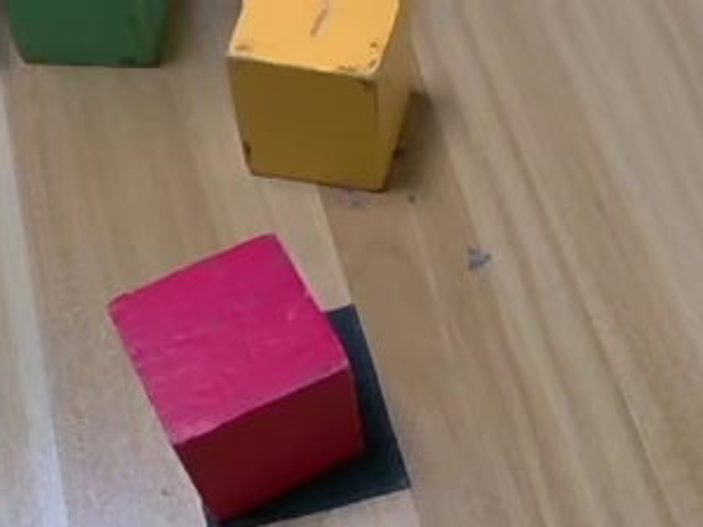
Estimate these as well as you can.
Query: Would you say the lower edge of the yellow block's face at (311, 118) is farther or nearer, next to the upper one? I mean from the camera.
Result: Farther
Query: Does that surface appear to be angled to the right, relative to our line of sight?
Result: No
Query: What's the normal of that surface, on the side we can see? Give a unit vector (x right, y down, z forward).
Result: [-0.22, 0.75, -0.63]
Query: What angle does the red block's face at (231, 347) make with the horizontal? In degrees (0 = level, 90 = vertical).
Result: 2°
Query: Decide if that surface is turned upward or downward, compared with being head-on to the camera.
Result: Up
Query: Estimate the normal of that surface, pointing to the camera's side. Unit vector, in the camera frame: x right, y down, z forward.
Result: [-0.05, -0.60, -0.80]
